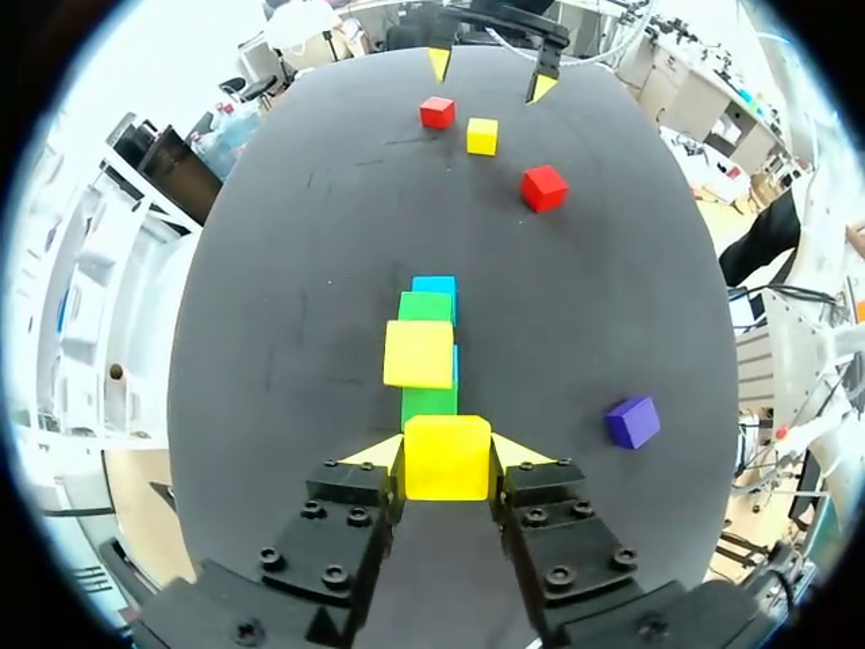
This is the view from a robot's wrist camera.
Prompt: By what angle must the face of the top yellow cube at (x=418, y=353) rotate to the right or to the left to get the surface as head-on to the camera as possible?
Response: Turn it 7 deg to the right

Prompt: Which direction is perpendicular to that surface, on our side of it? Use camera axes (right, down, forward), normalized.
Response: x=-0.07, y=-0.21, z=-0.98

